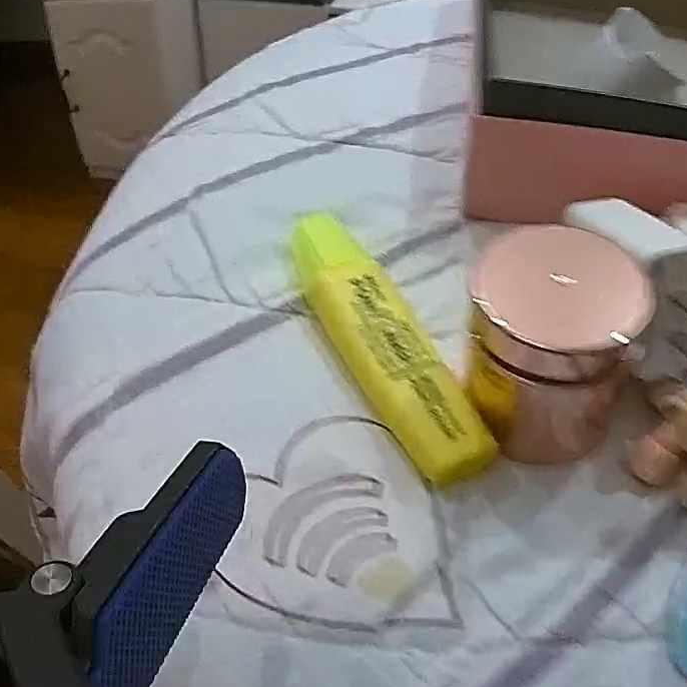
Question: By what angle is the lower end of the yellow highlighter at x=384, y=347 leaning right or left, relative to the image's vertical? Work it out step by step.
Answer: Ends: lower x=471, y=475; upper x=302, y=216
Result: Right by 33°.

